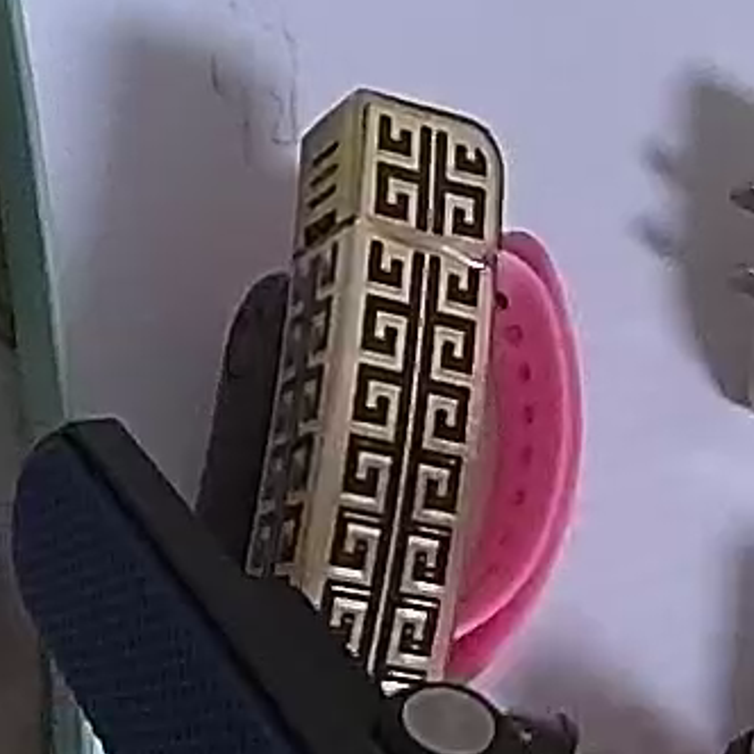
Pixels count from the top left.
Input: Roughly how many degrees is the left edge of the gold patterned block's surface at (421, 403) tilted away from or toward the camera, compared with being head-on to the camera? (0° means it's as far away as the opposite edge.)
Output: toward by 31°
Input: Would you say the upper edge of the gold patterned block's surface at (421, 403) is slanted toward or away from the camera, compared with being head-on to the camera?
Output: away
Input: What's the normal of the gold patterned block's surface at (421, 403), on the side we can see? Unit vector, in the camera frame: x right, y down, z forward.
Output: x=0.47, y=-0.20, z=-0.86
